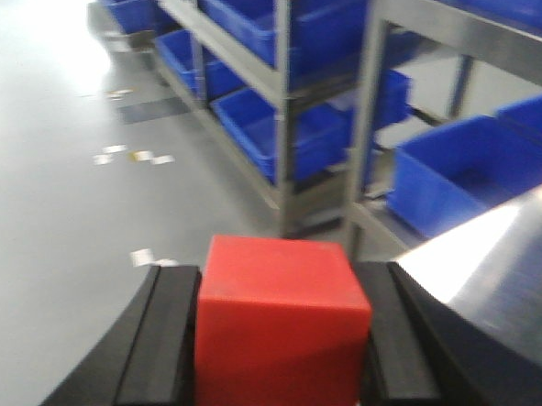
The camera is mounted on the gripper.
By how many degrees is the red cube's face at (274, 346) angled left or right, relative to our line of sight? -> Right by 3°
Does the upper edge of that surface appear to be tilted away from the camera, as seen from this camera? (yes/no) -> No
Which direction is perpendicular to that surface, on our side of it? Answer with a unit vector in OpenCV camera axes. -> [0.04, 0.43, -0.90]
